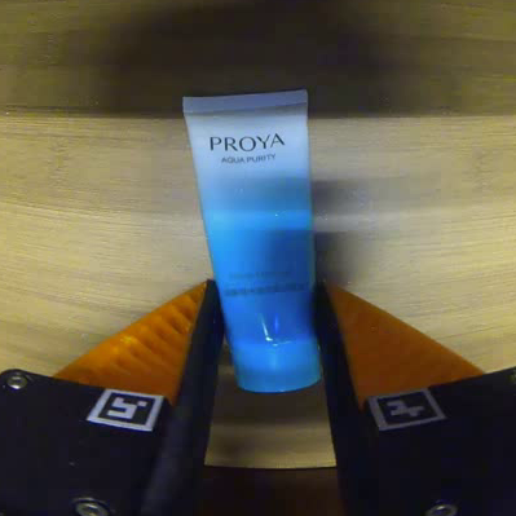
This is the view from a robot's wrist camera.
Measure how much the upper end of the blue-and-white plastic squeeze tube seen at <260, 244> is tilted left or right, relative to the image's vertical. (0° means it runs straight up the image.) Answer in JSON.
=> {"direction": "left", "degrees": 4}
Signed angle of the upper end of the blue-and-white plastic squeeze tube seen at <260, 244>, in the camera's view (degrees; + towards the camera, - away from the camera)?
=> 29
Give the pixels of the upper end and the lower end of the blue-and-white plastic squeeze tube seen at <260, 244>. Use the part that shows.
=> <251, 92> and <271, 394>
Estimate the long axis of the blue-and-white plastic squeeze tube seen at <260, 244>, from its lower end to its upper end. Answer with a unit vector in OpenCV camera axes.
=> x=-0.05, y=-0.90, z=-0.44
